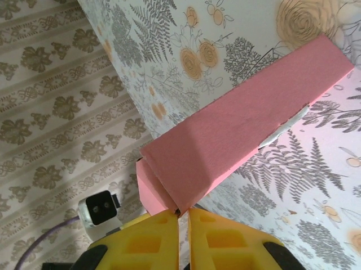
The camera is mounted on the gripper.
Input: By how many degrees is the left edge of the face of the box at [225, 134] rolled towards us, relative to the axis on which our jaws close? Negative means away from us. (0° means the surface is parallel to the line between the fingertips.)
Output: 8
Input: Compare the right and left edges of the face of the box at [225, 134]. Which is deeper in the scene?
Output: right
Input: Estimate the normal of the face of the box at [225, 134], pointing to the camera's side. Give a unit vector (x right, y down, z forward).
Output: (0.12, -0.31, -0.94)
